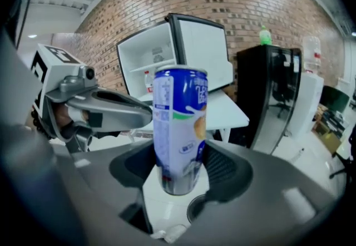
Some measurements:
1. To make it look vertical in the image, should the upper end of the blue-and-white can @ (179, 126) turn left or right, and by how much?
0 deg
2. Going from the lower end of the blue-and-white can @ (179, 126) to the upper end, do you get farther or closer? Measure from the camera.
closer
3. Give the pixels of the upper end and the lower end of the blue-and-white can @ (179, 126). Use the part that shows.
(179, 65) and (179, 195)
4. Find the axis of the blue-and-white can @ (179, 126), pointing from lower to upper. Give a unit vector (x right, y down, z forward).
x=0.00, y=-0.95, z=-0.31
